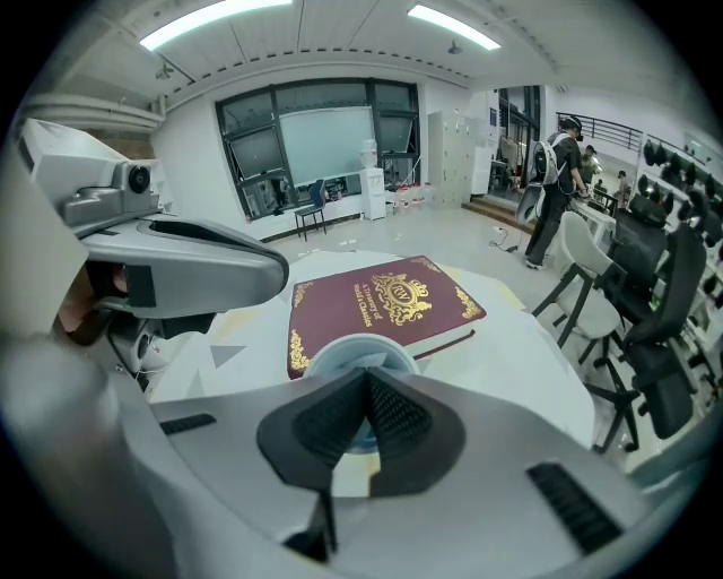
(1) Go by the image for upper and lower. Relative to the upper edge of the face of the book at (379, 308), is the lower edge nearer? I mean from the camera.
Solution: Yes
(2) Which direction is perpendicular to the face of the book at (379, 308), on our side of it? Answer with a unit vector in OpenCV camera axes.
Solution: (-0.11, -0.75, -0.65)
